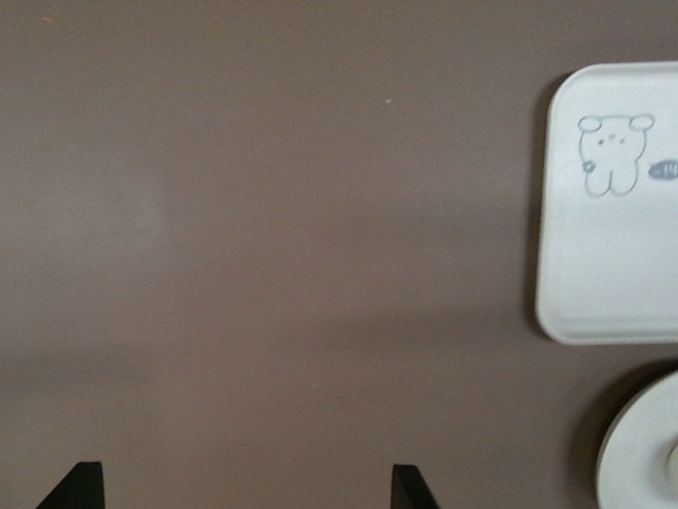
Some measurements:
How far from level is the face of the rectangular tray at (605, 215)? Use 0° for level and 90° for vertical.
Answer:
0°
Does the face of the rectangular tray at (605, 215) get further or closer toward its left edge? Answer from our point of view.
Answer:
Closer
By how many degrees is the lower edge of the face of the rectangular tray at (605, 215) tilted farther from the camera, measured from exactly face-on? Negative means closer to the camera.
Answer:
1
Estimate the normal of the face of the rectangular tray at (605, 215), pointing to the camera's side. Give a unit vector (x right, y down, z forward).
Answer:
x=0.12, y=0.06, z=-0.99
